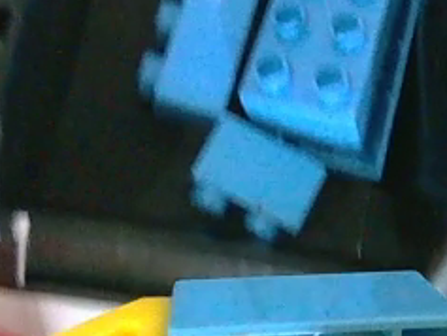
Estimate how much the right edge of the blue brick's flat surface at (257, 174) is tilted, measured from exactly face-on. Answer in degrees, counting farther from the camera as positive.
8

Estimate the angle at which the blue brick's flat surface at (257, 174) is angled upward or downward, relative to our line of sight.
3 degrees upward

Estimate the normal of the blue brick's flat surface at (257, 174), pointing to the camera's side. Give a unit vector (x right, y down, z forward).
[0.10, -0.06, -0.99]

